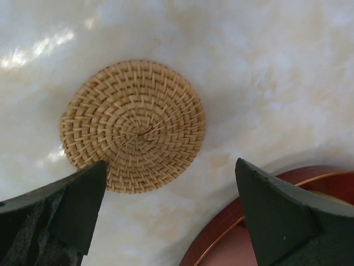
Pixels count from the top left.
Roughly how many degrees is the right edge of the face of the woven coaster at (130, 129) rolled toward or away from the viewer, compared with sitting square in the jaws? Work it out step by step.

Normal (right, down, forward): [0.27, 0.34, -0.90]
Line between the fingertips: [1.00, 0.01, 0.01]
Result: Away by 15 degrees.

